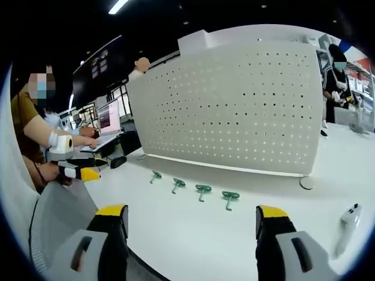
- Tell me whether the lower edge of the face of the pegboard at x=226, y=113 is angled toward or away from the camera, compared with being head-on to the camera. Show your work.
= Normal (right, down, forward): x=-0.54, y=0.38, z=-0.75
Result: away
